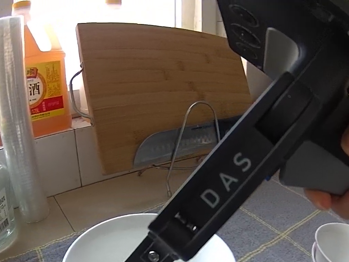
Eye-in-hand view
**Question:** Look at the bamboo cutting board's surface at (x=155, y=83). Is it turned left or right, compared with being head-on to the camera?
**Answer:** right

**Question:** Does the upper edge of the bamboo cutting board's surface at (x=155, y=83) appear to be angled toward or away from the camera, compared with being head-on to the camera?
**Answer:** away from the camera

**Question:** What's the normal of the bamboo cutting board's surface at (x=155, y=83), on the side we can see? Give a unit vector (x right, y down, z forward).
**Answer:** x=0.56, y=-0.17, z=-0.81

